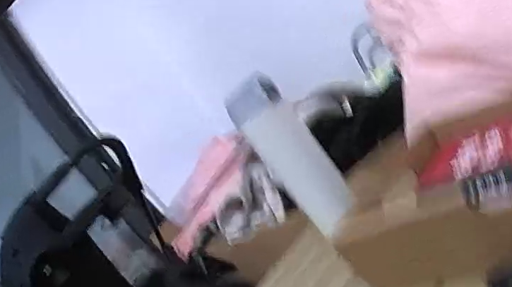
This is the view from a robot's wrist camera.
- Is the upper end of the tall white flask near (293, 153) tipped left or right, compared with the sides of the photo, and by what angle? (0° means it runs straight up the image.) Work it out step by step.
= Ends: upper (241, 83); lower (346, 225)
Result: left by 37°
